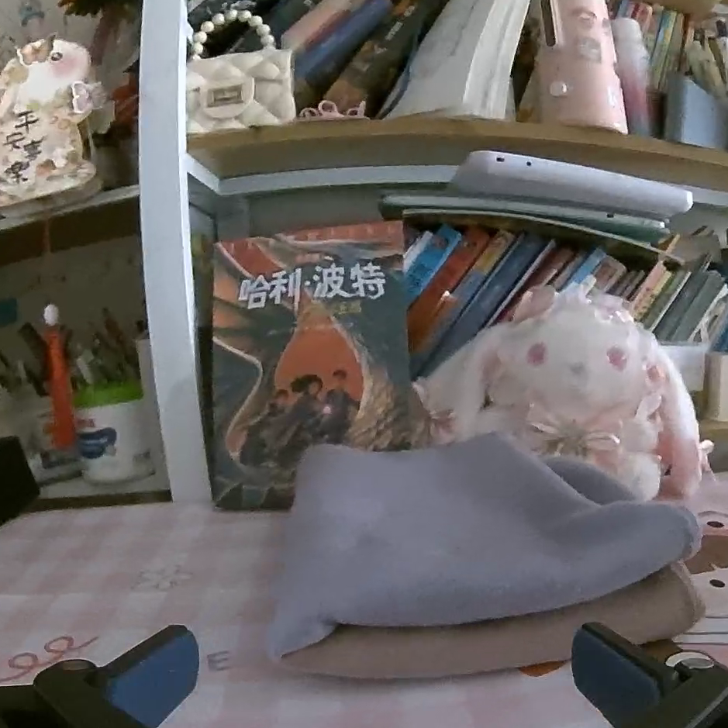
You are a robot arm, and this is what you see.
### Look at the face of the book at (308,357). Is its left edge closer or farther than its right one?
Farther.

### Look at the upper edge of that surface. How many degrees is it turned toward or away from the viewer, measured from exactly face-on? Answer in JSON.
{"direction": "away", "degrees": 11}

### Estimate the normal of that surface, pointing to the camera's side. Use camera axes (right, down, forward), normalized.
[-0.21, -0.16, -0.96]

